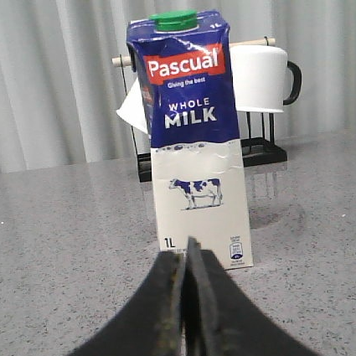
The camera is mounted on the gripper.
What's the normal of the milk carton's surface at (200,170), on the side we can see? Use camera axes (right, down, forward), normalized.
(0.07, 0.32, -0.95)

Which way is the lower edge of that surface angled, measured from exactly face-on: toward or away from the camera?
Away

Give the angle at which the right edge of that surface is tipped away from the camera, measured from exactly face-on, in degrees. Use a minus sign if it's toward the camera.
7

